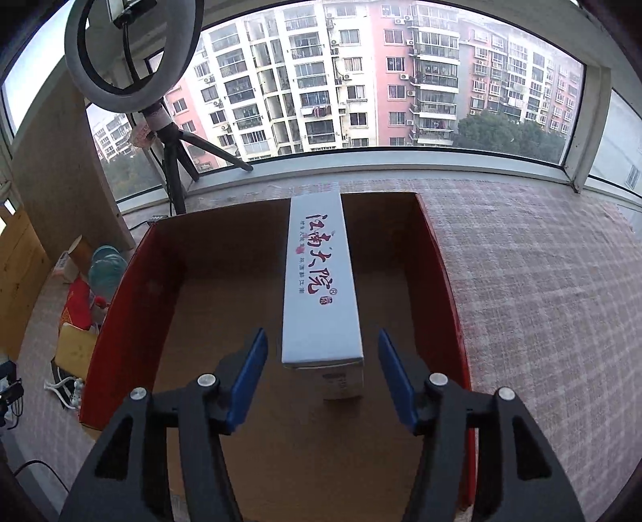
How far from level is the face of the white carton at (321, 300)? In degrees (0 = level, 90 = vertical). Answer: 3 deg
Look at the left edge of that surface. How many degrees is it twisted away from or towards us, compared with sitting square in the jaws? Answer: away from us by 6 deg
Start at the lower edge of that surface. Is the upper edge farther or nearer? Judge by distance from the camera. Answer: farther
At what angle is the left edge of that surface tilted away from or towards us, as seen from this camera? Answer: away from us by 7 deg
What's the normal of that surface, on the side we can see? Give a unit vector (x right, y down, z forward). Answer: [-0.11, -0.59, -0.80]
